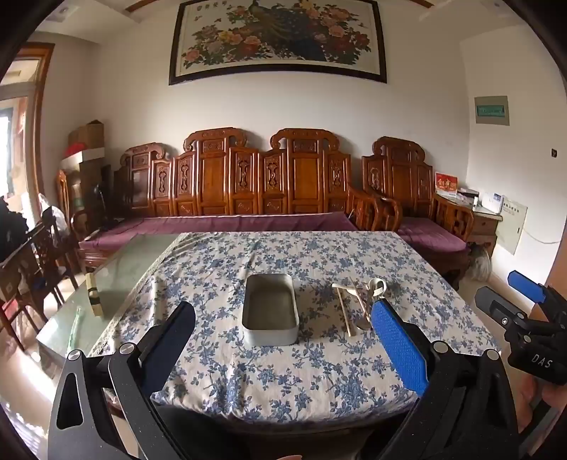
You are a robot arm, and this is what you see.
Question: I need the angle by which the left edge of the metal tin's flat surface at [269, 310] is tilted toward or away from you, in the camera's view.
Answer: 2° away.

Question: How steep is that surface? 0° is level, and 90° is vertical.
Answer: 0°.

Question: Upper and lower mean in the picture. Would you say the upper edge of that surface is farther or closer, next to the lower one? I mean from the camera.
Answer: Farther.

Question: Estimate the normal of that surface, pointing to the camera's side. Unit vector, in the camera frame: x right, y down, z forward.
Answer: [0.01, -0.92, -0.38]

